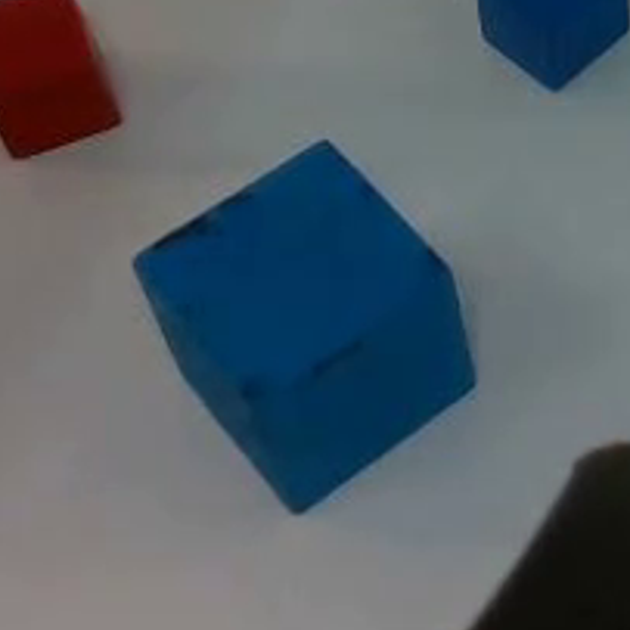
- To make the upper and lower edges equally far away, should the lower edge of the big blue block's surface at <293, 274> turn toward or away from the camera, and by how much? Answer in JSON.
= {"turn": "away", "degrees": 35}
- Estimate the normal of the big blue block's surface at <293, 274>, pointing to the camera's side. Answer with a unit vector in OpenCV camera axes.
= [-0.19, -0.54, -0.82]
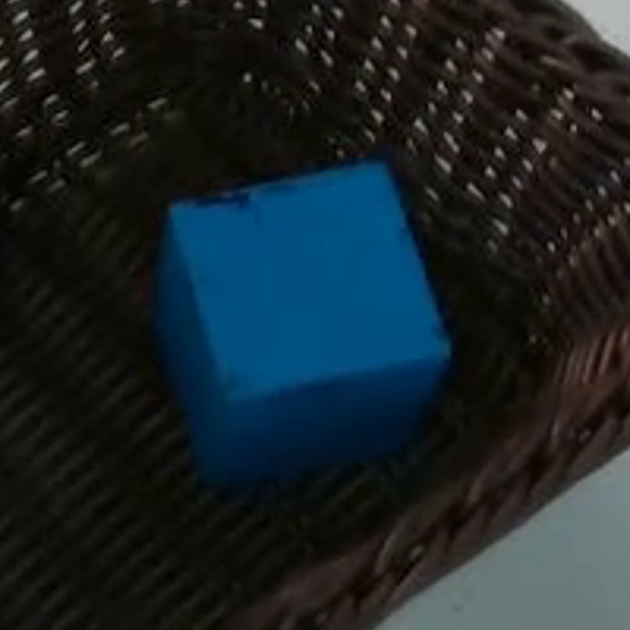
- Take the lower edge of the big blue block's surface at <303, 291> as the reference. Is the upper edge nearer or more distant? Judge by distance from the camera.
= More distant
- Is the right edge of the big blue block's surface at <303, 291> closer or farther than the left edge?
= Farther
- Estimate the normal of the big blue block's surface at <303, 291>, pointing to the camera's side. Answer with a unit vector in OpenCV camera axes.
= [0.13, -0.48, -0.87]
